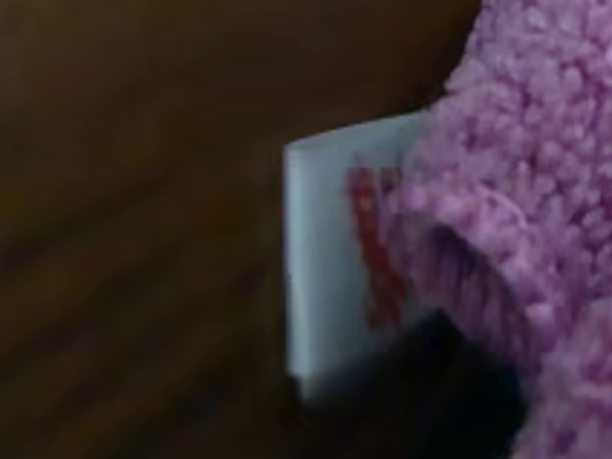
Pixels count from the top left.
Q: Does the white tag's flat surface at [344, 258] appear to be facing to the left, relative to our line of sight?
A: No.
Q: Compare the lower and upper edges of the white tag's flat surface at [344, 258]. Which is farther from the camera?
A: The lower edge.
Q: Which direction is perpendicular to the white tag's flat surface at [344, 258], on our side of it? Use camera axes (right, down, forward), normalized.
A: x=0.68, y=0.23, z=-0.69
